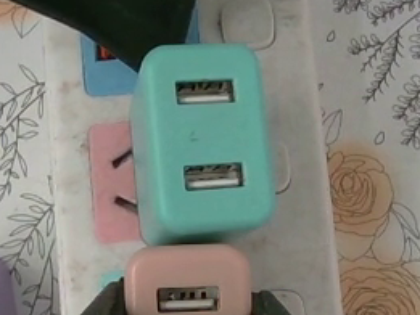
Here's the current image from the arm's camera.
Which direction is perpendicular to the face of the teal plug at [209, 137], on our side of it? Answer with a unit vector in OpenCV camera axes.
(0.11, -0.24, -0.96)
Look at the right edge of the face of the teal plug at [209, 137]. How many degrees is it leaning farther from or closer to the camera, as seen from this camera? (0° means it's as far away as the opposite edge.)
Farther from the camera by 7°
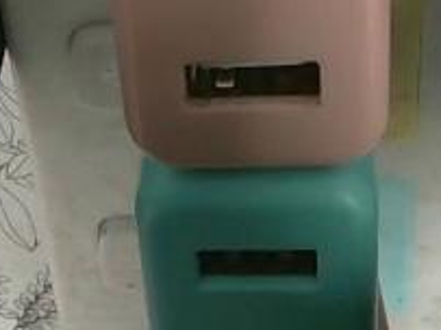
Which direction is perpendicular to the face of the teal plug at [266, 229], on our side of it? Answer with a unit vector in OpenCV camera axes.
(-0.07, 0.62, -0.78)
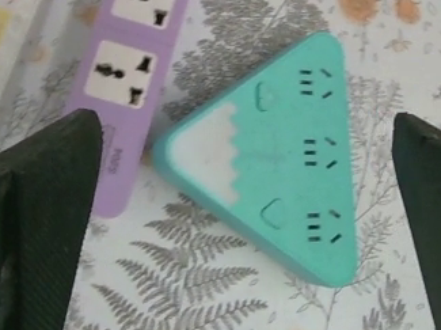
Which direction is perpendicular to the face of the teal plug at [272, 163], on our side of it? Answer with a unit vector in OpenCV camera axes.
(0.35, -0.05, -0.93)
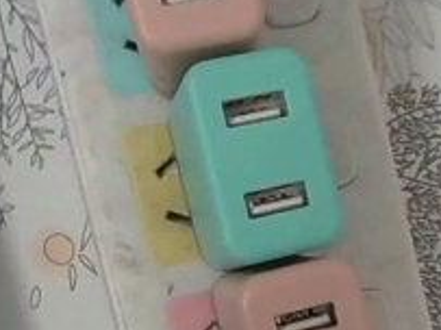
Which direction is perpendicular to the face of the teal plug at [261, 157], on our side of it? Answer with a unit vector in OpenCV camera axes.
(0.11, -0.15, -0.98)
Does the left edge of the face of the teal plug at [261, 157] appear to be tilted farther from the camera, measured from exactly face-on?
No
